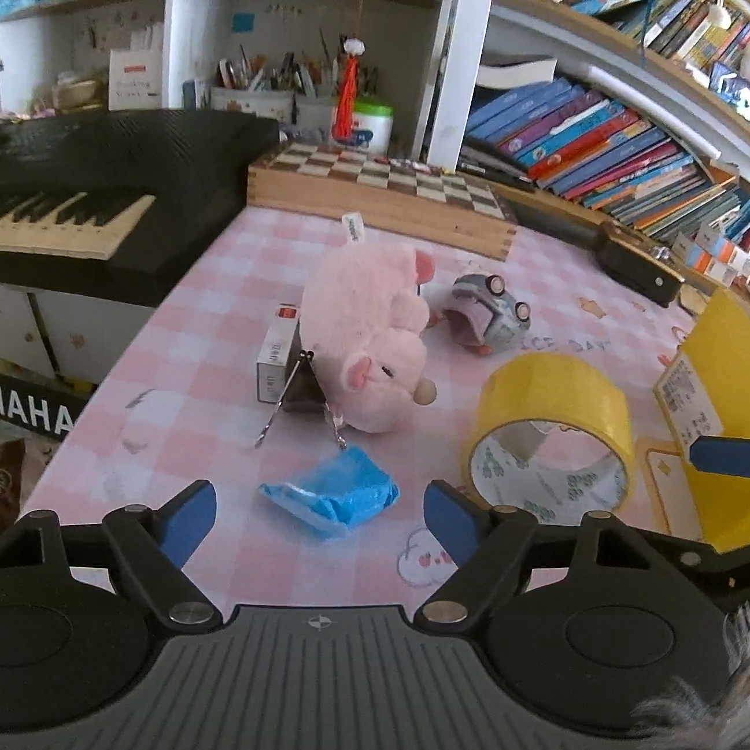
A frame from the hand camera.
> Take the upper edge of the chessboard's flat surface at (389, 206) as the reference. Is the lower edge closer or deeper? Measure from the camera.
Deeper
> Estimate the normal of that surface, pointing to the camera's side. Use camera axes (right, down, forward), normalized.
(-0.07, 0.57, -0.82)
